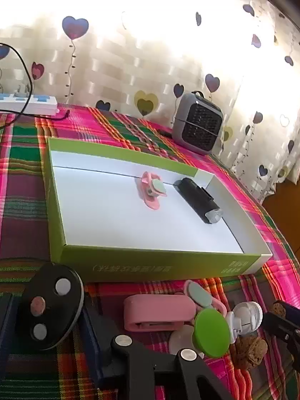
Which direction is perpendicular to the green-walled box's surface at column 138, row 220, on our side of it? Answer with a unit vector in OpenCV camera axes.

[0.42, -0.75, -0.50]

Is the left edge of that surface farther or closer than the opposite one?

closer

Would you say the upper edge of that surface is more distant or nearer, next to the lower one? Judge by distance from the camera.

more distant

